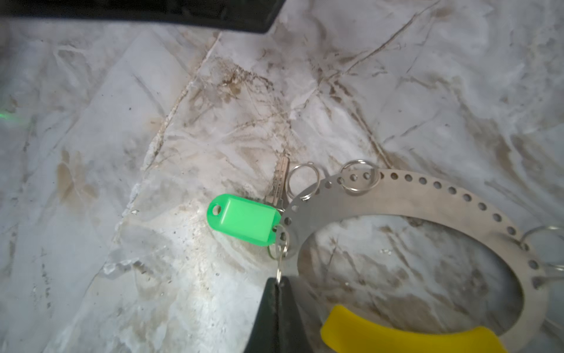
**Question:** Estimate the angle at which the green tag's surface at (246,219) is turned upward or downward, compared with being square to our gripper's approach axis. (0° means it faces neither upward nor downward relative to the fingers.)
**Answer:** 41 deg up.

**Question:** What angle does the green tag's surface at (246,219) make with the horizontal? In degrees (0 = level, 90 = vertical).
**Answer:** 3 deg.

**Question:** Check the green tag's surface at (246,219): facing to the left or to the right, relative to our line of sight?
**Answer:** Left.

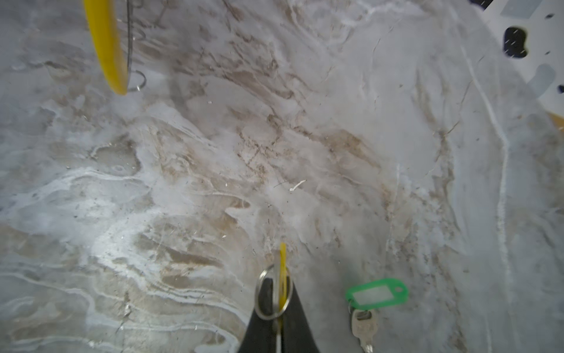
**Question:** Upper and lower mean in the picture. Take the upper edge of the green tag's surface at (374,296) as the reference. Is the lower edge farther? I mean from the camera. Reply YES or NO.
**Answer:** YES

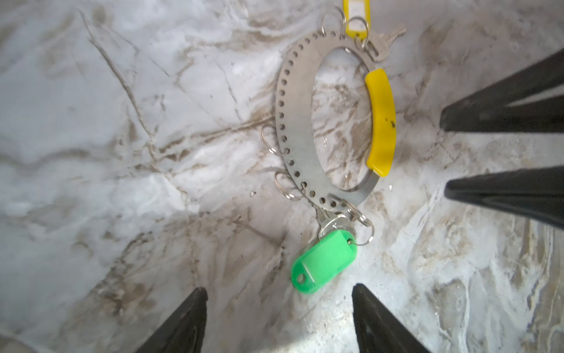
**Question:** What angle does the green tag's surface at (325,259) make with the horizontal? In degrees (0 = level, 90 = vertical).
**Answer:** 2 deg.

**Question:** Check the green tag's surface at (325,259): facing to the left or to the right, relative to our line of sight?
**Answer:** Right.

